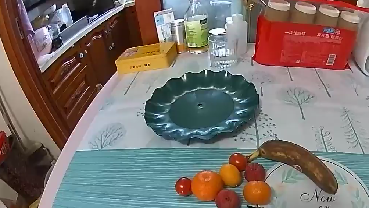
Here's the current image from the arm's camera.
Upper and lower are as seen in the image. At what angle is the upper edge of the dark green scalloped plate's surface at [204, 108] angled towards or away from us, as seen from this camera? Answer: 52 degrees away
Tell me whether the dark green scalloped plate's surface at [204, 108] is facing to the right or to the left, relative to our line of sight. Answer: left
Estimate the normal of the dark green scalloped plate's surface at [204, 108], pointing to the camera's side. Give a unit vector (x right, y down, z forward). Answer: x=-0.18, y=-0.79, z=-0.59
